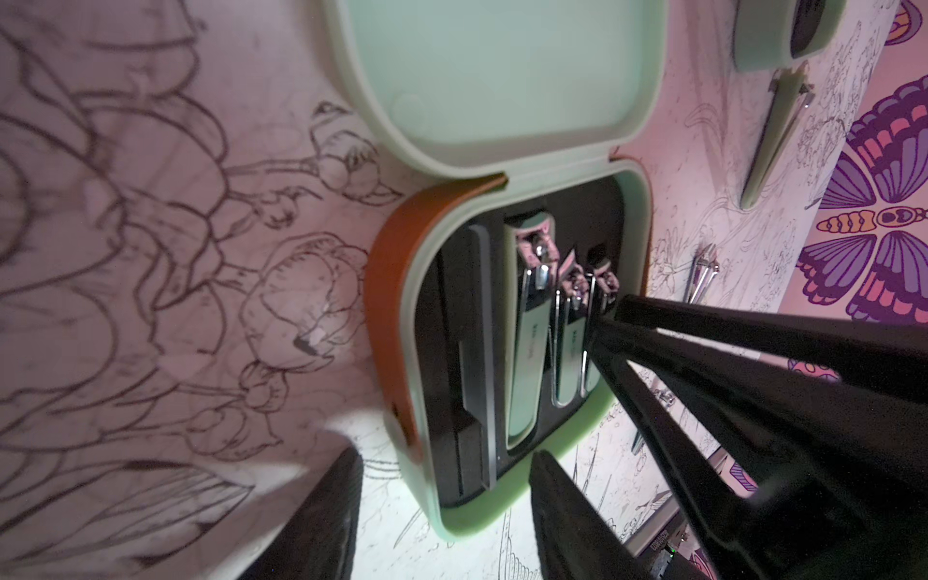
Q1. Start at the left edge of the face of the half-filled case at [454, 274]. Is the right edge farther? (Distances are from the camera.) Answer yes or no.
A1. Yes

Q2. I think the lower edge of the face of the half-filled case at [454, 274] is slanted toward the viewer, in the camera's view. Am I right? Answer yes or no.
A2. No

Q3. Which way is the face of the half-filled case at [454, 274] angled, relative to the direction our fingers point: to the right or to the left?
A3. Right

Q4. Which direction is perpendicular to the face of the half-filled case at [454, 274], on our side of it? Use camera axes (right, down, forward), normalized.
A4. (0.57, 0.30, -0.76)

